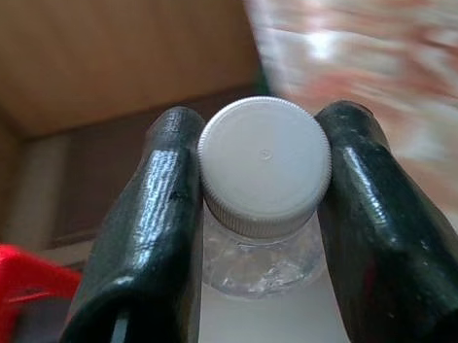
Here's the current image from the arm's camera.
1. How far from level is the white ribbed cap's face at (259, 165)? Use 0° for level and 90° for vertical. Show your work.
Normal (right, down, forward): [-0.03, -0.37, -0.93]
Up: [-0.20, -0.54, -0.82]
Result: 15°.
